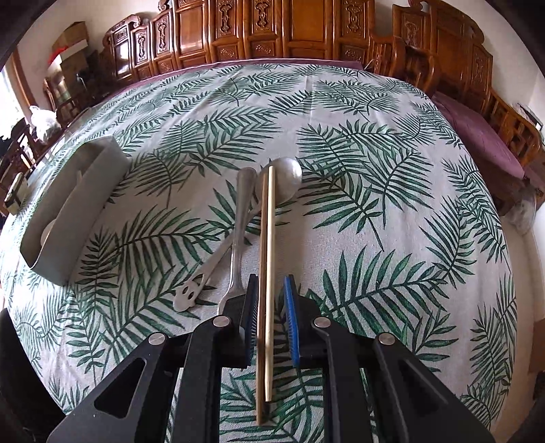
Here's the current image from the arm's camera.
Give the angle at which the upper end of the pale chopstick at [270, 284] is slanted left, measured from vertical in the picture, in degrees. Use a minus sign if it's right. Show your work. Ends: upper [271, 165]; lower [268, 401]
Result: -1
